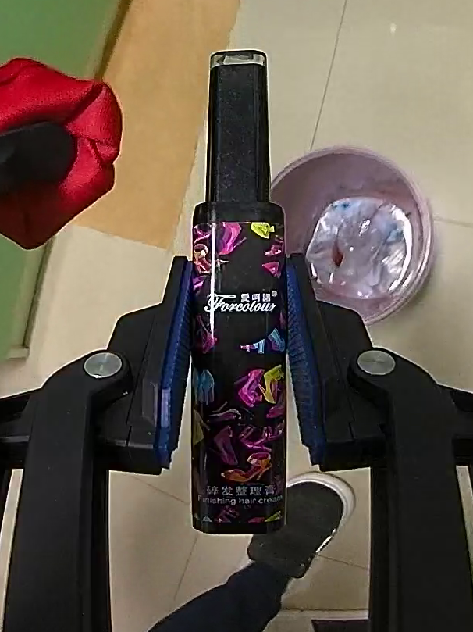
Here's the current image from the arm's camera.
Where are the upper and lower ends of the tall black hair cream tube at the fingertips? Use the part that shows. 237,51 and 240,535
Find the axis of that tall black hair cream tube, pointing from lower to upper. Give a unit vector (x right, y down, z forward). (0.00, -0.99, 0.12)
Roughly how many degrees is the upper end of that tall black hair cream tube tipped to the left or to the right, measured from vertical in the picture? 0°
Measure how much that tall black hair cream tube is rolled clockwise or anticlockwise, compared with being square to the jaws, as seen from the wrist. 0°
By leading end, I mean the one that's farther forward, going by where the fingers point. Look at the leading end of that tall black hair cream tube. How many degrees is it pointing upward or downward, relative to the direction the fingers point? 49° up
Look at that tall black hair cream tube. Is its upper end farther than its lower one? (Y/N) Y
